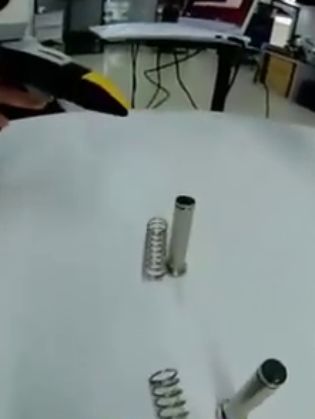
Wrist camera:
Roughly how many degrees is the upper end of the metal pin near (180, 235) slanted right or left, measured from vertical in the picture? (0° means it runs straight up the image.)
9° right

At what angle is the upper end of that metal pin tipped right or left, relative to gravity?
0°

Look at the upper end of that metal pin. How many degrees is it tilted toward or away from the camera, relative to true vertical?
1° toward the camera

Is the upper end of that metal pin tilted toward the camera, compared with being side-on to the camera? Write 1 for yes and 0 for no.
1

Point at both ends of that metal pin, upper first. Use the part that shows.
(186, 195) and (174, 275)

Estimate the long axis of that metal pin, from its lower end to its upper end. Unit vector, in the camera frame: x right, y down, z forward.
[0.06, -0.81, -0.58]

